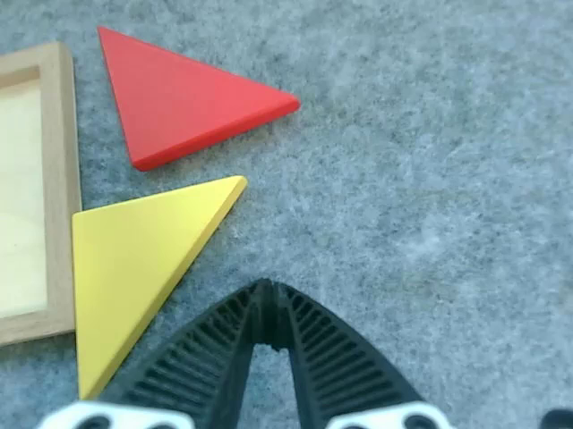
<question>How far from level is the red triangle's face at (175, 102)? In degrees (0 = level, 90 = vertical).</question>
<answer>2°</answer>
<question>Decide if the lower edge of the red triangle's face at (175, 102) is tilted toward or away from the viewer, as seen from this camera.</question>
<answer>Toward the viewer</answer>
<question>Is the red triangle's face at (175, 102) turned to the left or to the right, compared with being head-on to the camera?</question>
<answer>To the left</answer>
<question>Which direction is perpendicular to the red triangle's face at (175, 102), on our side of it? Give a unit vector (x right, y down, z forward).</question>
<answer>(-0.18, -0.24, -0.95)</answer>
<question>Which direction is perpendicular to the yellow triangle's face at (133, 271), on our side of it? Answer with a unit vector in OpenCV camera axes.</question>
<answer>(-0.19, -0.20, -0.96)</answer>
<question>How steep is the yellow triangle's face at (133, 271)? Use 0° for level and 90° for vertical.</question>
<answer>1°</answer>
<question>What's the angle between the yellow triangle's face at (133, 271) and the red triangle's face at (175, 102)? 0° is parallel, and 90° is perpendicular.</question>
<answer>2°</answer>
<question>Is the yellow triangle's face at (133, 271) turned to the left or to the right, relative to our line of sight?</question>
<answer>To the left</answer>
